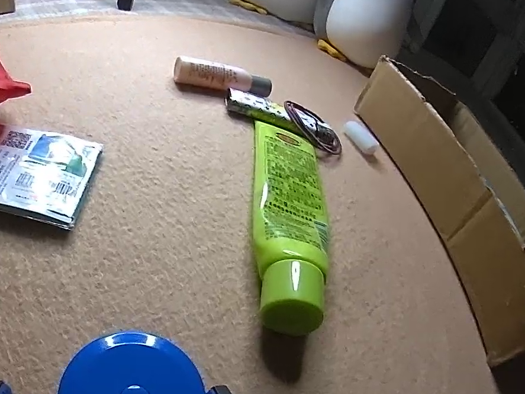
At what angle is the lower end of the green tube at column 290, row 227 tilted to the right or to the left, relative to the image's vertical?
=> To the right by 2 degrees.
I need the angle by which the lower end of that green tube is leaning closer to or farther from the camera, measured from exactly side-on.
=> Closer to the camera by 56 degrees.
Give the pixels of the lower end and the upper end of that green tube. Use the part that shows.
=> column 288, row 335 and column 282, row 119
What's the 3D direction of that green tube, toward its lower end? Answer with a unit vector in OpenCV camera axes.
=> (-0.04, 0.57, -0.82)
